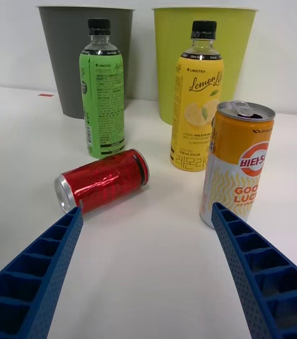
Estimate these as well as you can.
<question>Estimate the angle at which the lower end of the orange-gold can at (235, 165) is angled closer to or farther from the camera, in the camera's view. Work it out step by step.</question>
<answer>Ends: lower (227, 230); upper (243, 101)
Axis, upper to lower (right, down, forward): [0.04, 0.85, 0.53]
Result: 32° farther</answer>
